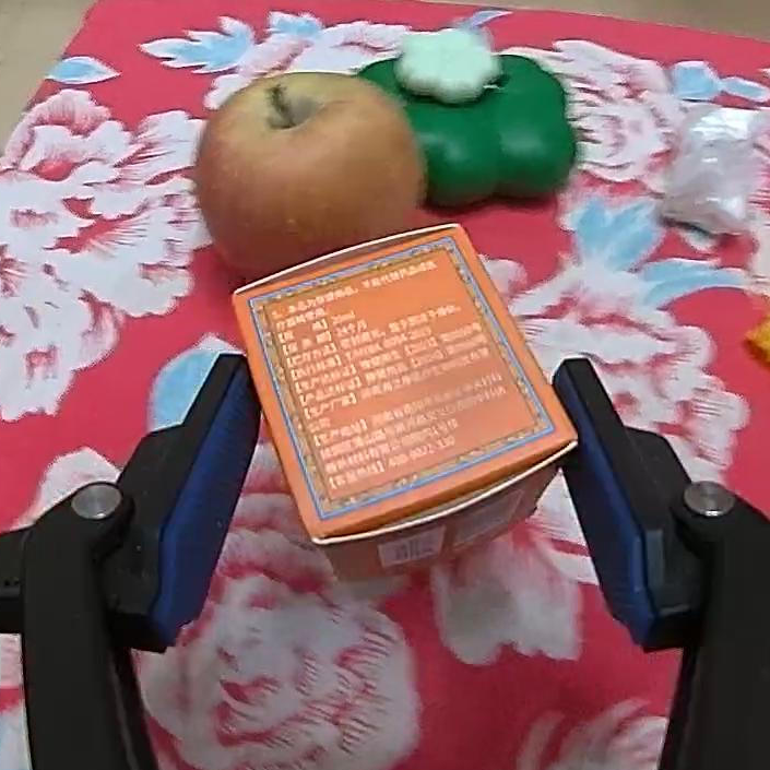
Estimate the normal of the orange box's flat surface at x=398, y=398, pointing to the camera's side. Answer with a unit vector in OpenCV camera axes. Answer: x=-0.04, y=-0.44, z=-0.89
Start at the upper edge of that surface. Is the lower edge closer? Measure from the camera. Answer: yes
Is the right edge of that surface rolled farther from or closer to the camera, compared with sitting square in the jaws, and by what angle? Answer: 1 deg closer to the camera
